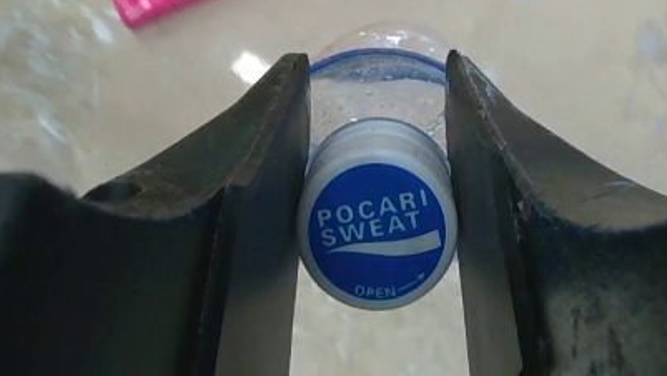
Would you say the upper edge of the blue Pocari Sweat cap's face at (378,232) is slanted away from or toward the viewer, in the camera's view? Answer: Toward
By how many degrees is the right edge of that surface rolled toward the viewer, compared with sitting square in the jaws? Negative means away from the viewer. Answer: 0
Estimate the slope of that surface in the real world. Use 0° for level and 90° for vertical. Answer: 19 degrees
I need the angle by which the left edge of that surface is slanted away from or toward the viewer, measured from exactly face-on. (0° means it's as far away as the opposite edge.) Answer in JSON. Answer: {"direction": "none", "degrees": 0}
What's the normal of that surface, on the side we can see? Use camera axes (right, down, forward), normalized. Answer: (-0.07, 0.34, -0.94)
